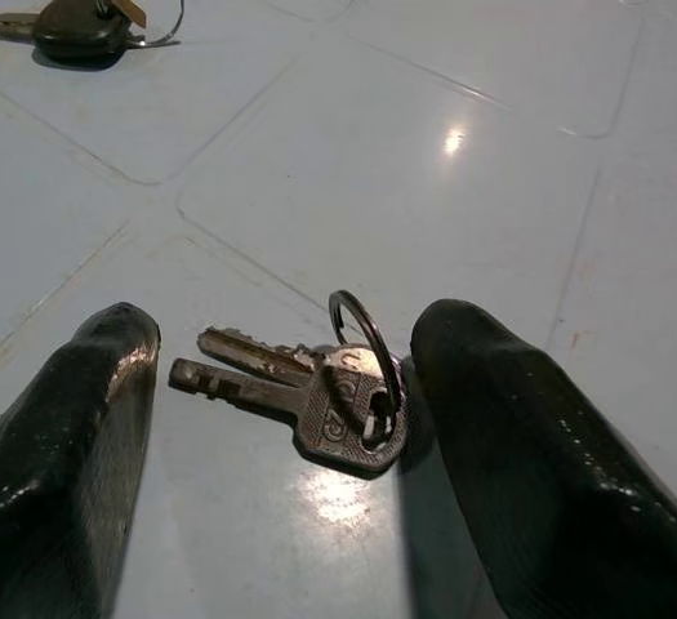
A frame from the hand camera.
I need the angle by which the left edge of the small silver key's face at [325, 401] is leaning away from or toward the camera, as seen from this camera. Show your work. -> Normal (right, down, forward): (0.04, -0.54, -0.84)
Result: 1 deg toward
